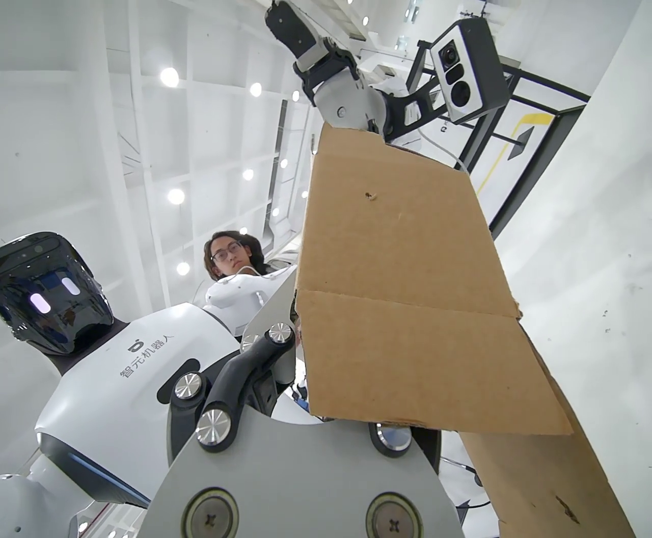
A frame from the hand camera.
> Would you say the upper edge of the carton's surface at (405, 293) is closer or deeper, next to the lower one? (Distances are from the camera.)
Deeper
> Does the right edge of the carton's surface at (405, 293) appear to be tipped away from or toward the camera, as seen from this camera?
Away from the camera
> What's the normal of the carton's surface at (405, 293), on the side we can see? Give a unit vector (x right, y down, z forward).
[0.11, -0.60, -0.80]
